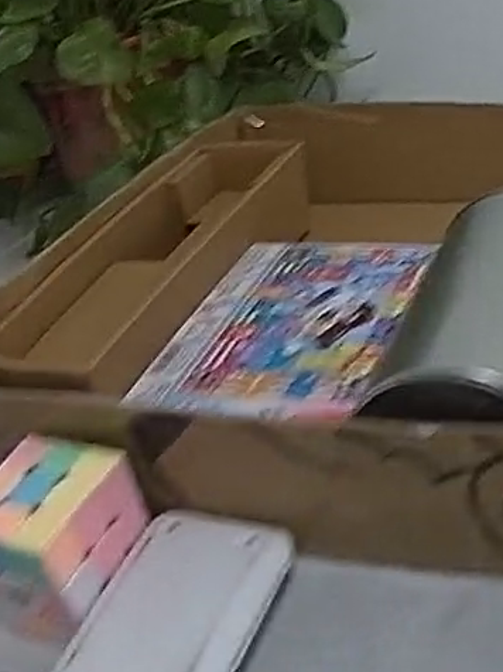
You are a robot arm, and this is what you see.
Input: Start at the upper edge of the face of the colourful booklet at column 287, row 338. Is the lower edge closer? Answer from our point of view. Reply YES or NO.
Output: YES
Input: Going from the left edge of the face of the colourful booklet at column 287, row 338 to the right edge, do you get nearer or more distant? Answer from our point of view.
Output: Nearer.
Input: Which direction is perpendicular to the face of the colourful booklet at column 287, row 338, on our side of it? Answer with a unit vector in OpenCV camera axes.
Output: (-0.22, -0.84, -0.50)
